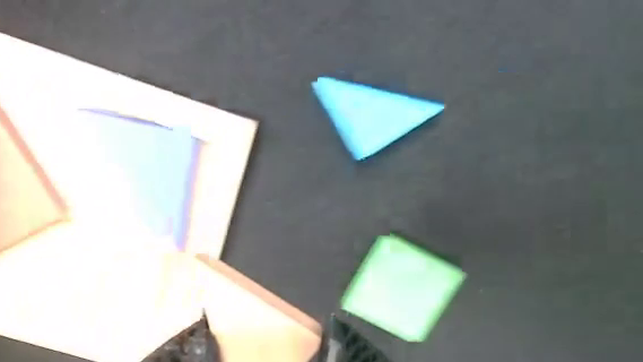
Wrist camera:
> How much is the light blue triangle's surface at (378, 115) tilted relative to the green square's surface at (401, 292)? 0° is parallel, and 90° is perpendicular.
7°
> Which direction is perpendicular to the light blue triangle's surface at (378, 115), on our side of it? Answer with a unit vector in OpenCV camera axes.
x=0.05, y=0.15, z=-0.99
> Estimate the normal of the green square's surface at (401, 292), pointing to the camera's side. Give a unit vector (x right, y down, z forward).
x=0.11, y=0.03, z=-0.99
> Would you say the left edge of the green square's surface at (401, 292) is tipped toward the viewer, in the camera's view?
yes
